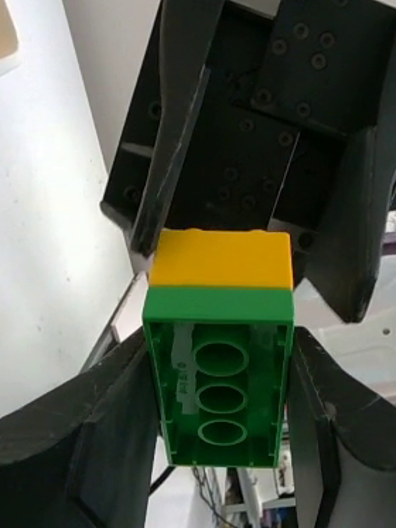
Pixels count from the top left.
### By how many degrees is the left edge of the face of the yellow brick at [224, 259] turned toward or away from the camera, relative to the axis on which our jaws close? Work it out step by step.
Normal (right, down, forward): x=-0.06, y=-0.73, z=-0.68
Line between the fingertips: x=0.99, y=-0.01, z=-0.10
Result: 1° toward the camera

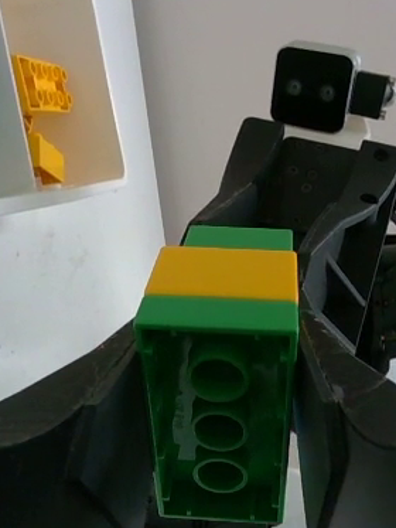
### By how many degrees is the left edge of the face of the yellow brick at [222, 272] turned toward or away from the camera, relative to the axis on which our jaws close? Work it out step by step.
Normal (right, down, forward): x=-0.01, y=-0.84, z=-0.54
Line between the fingertips: x=0.99, y=-0.01, z=-0.11
Result: 3° toward the camera

